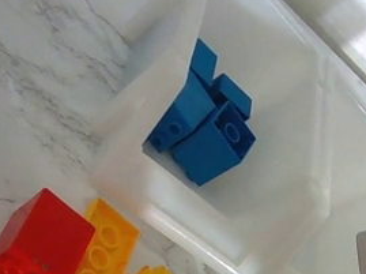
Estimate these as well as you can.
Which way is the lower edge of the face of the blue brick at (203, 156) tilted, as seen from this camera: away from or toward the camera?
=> Away from the camera
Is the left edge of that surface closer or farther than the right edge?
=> Farther
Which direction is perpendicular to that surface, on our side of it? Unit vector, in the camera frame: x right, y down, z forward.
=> (-0.37, 0.52, -0.77)
